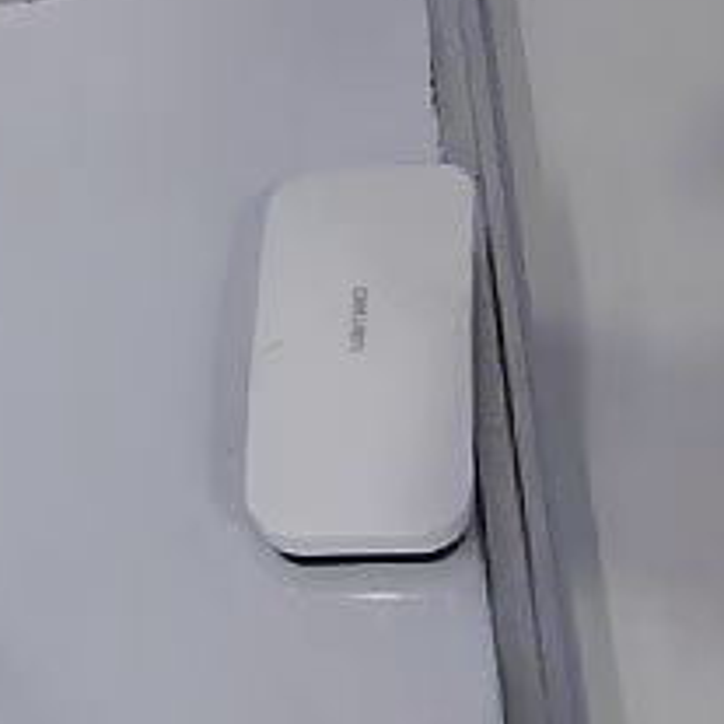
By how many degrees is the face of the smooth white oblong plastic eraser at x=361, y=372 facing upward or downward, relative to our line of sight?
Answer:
upward by 34°
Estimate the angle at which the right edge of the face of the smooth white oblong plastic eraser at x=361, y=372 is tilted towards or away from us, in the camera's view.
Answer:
towards us by 6°
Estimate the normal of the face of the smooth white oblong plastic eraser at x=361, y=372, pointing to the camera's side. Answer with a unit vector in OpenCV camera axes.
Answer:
x=-0.09, y=-0.57, z=-0.82
